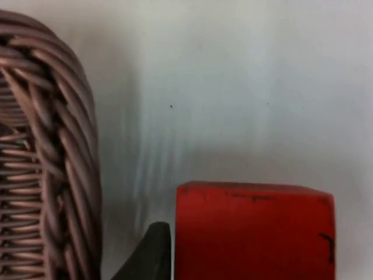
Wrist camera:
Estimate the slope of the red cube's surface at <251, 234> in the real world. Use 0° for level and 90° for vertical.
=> 10 degrees
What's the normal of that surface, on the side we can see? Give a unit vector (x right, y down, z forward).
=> (-0.09, -0.26, -0.96)
